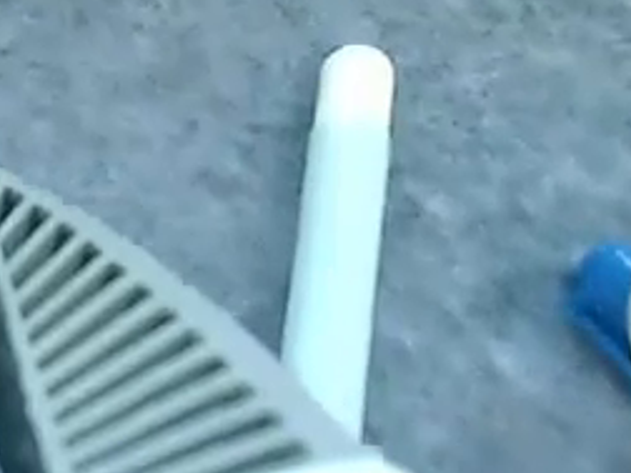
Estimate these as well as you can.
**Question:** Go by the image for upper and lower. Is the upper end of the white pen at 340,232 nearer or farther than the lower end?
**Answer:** farther

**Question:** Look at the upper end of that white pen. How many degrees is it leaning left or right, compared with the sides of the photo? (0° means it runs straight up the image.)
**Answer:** right by 7 degrees

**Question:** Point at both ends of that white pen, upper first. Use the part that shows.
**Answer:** 363,47 and 316,427

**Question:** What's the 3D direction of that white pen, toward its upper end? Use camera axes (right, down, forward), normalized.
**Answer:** x=0.15, y=-0.95, z=0.28

